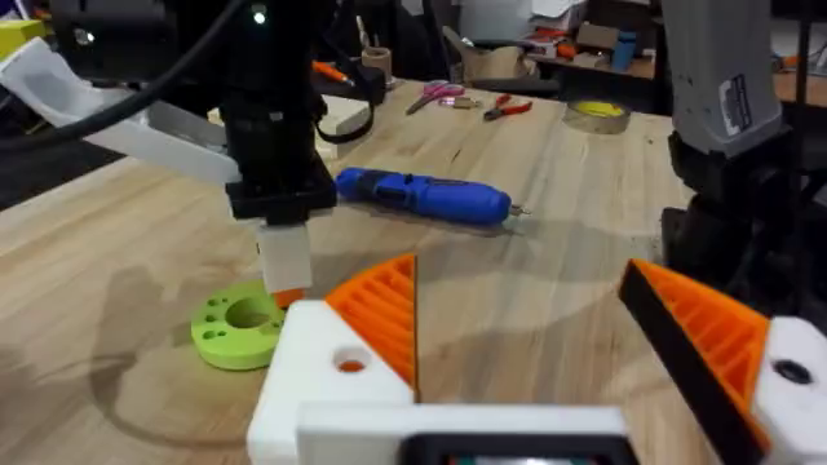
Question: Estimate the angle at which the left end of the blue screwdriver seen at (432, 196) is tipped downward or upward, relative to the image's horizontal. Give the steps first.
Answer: Ends: left (336, 179); right (528, 213)
Result: 10 degrees up

